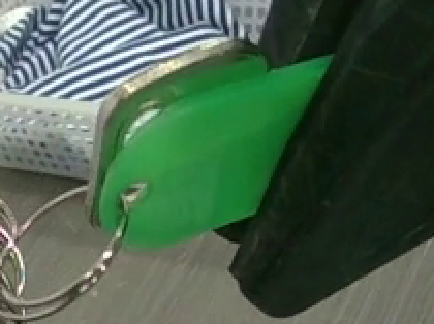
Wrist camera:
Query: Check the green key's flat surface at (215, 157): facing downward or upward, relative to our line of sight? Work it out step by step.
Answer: Normal (right, down, forward): [0.59, 0.62, -0.53]
Result: Down.
